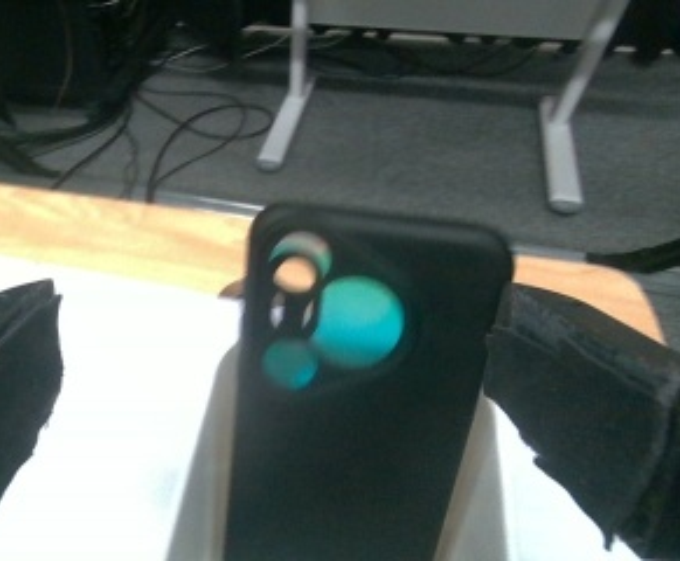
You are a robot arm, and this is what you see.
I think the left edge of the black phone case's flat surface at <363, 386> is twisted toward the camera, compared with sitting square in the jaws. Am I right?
No

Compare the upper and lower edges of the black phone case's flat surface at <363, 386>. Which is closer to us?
The upper edge

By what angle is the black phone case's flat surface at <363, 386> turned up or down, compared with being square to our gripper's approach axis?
1 degree down

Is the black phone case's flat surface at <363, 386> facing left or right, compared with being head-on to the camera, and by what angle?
5 degrees right

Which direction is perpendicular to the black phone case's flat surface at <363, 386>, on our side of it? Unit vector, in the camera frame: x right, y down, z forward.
x=0.05, y=0.33, z=-0.94

